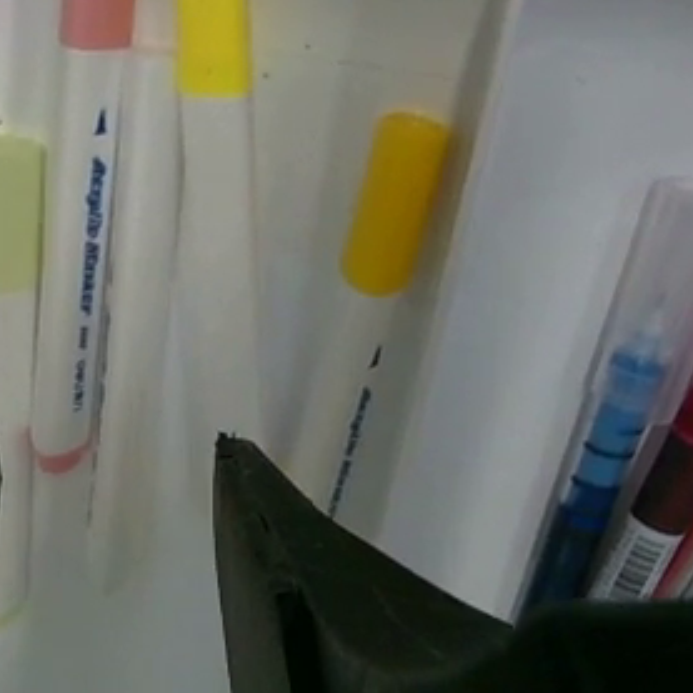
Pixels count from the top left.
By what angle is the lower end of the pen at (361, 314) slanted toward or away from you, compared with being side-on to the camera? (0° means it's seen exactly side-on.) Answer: Away from me by 26 degrees
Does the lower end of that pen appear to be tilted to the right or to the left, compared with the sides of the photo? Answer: To the left
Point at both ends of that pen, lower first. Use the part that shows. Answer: (306, 507) and (418, 114)
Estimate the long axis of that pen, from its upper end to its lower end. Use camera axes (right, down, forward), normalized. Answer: [-0.24, 0.86, 0.45]
